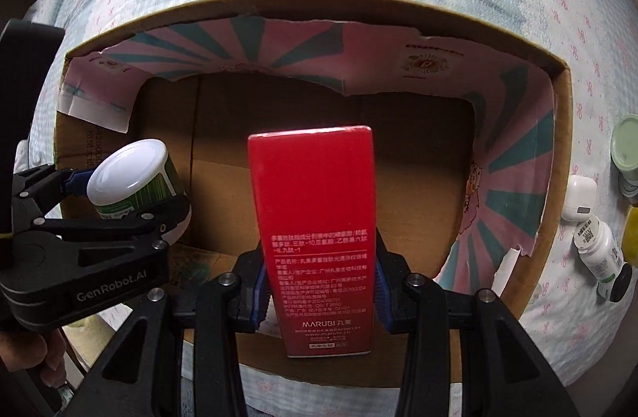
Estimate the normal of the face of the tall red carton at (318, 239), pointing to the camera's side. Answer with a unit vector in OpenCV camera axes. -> (0.00, 0.28, -0.96)
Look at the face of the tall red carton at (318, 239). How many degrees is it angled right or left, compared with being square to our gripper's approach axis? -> 0 degrees
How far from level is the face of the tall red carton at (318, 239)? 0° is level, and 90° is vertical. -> 10 degrees
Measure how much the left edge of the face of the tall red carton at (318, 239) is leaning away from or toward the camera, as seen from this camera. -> 0 degrees
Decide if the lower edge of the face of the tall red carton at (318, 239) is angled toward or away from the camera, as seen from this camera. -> away
